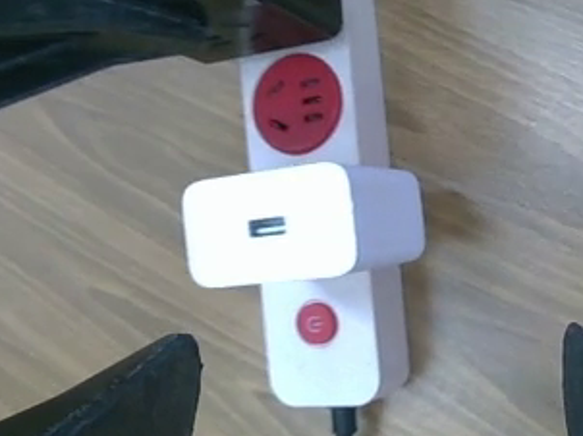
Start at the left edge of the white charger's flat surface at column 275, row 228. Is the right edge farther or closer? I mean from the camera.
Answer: Closer
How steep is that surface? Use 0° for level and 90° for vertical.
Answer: 1°
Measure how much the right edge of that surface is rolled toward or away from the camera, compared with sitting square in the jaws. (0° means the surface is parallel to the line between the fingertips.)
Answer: Toward by 20°
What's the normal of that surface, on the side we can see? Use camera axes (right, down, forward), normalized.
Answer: x=-0.49, y=0.01, z=-0.87
